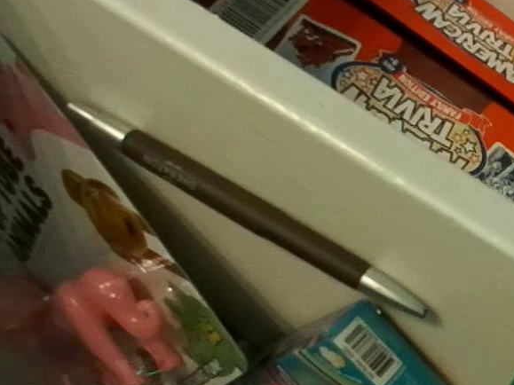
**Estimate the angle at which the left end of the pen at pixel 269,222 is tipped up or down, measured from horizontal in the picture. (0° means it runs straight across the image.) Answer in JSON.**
{"direction": "up", "degrees": 30}

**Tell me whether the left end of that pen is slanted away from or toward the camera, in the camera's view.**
Away.

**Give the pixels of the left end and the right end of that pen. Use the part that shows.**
67,104 and 427,314

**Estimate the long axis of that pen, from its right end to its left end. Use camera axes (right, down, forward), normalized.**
(-0.79, -0.49, 0.38)

